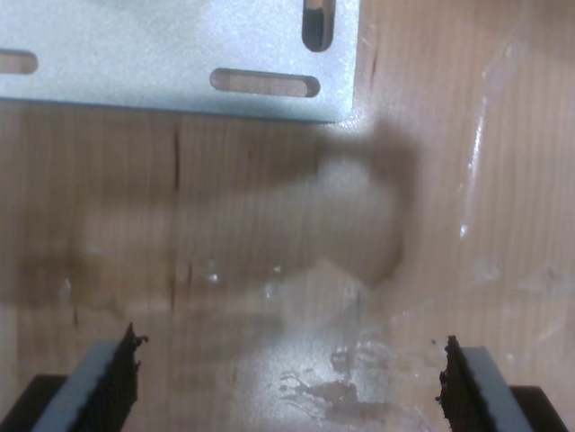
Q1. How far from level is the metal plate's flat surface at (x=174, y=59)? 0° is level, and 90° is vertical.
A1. 2°.

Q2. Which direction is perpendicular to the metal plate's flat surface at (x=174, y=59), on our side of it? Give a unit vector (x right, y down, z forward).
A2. (0.17, 0.17, -0.97)

